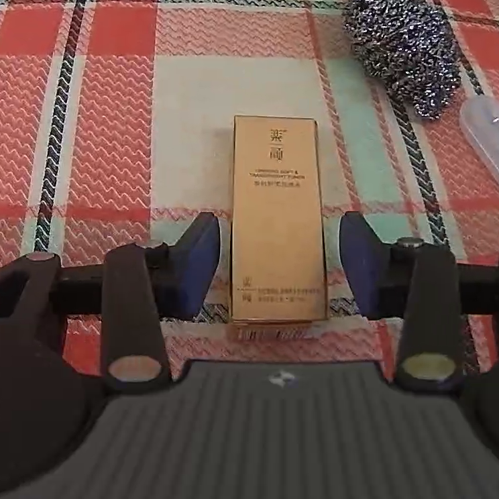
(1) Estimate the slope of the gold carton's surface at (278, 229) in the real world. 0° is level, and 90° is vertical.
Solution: 5 deg
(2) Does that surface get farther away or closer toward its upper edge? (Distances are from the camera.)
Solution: farther away
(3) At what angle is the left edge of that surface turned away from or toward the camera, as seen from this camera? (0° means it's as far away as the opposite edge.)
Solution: toward the camera by 5 deg
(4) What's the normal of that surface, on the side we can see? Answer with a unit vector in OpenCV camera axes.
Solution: x=0.03, y=-0.31, z=-0.95
